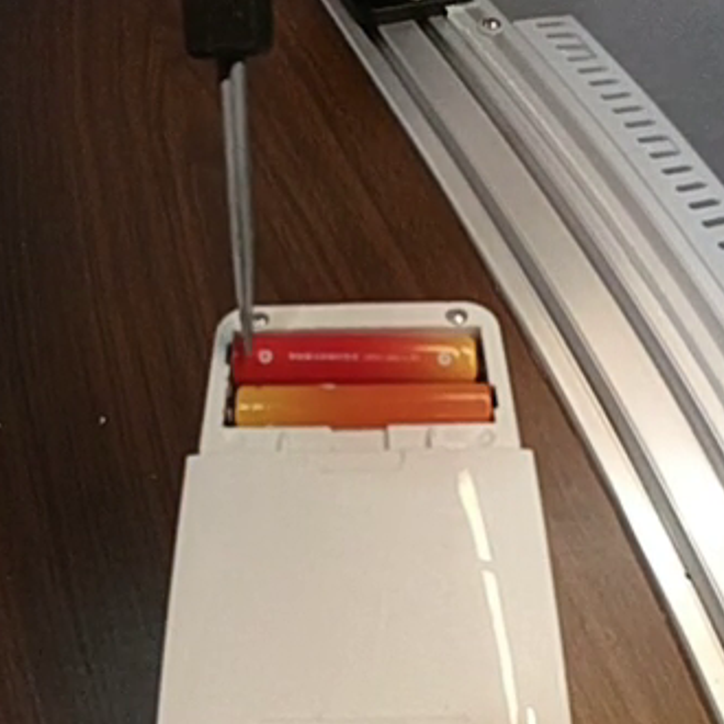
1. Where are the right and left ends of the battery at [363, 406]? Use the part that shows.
[492, 403] and [233, 408]
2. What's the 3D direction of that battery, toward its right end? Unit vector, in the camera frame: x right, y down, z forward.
[1.00, -0.02, 0.00]
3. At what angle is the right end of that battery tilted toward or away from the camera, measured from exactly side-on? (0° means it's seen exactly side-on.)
0°.
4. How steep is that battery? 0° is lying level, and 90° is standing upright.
0°.
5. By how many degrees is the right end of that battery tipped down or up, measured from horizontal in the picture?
Up by 1°.
